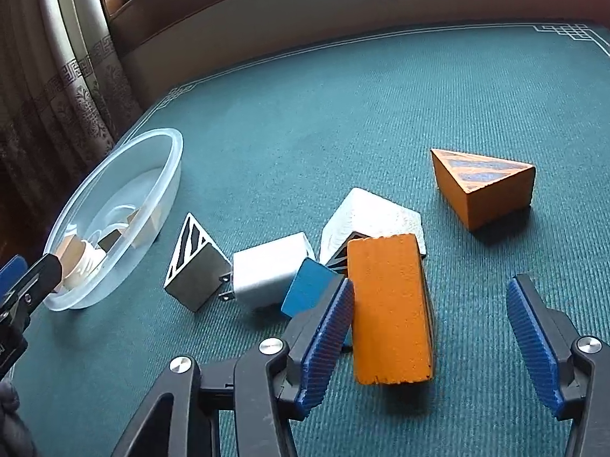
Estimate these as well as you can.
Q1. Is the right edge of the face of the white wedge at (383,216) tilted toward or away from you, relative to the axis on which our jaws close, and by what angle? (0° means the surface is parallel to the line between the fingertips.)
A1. Away by 37°

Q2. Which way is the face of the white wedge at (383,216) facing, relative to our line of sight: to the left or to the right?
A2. Right

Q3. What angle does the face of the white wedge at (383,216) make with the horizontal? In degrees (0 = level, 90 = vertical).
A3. 44°

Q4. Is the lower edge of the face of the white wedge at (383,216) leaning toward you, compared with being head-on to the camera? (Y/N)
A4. Y

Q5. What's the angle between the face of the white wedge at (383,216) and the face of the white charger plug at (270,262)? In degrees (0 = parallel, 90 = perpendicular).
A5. 41°

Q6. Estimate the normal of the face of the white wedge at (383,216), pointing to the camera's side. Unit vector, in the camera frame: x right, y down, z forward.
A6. (0.35, -0.54, -0.77)

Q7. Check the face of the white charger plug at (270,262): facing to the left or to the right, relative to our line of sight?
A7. Left

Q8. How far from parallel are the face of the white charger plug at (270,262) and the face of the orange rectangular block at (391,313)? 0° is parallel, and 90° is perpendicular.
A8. 16°

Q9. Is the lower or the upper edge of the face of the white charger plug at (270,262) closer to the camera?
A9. Lower

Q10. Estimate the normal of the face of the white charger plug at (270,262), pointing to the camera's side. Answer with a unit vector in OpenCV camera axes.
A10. (-0.34, -0.61, -0.72)

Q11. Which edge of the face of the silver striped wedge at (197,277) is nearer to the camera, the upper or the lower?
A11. Upper

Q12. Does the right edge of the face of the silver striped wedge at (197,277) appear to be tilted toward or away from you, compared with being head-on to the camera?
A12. Away

